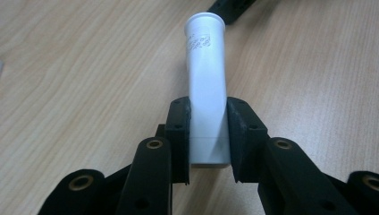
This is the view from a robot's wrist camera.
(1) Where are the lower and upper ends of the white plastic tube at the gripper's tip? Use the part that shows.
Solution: <210, 167> and <203, 12>
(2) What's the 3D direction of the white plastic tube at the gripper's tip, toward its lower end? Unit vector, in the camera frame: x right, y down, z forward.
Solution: [0.02, 0.95, -0.30]
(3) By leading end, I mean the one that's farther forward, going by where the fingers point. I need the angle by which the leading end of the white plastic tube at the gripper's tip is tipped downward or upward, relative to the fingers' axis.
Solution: 55° upward.
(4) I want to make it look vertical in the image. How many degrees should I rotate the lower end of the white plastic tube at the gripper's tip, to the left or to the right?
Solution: Turn it 3° to the left.
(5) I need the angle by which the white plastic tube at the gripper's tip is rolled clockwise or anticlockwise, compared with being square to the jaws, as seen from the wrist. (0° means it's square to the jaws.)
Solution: 1° anticlockwise.
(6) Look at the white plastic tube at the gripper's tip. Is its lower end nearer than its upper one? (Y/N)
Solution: Y
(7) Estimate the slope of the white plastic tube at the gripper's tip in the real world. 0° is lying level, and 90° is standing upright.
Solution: 7°.
